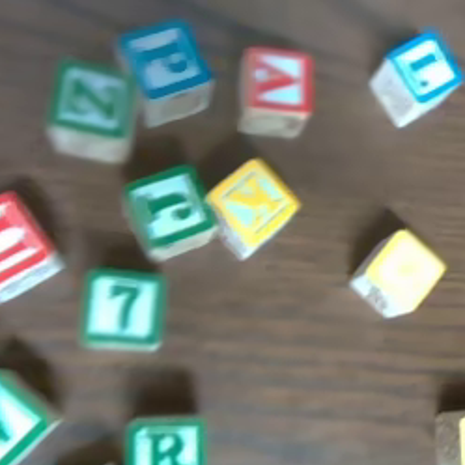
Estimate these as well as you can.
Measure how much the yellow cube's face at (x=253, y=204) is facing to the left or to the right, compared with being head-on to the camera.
right by 9°
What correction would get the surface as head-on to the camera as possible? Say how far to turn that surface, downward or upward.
turn it down by 14°
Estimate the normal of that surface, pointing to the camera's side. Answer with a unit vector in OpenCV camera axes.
x=0.12, y=-0.21, z=-0.97
